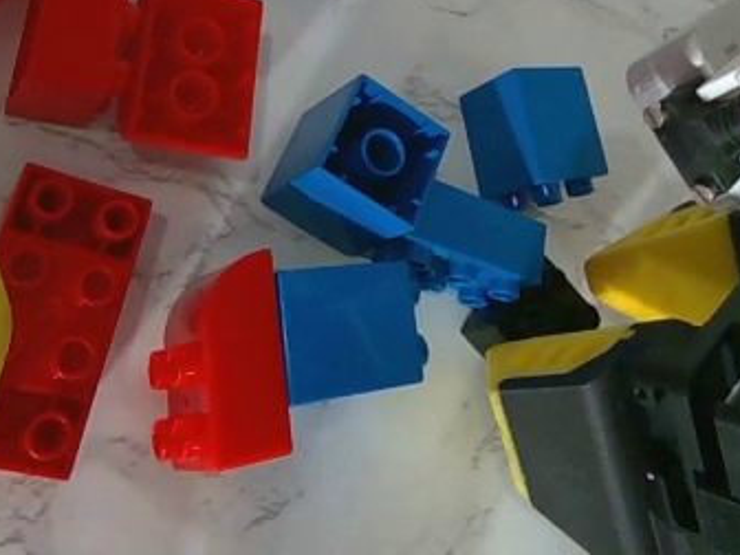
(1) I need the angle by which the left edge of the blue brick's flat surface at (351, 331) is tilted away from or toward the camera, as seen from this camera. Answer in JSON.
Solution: {"direction": "toward", "degrees": 28}
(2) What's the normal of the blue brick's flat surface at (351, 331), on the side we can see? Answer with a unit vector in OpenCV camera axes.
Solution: (0.49, -0.14, -0.86)
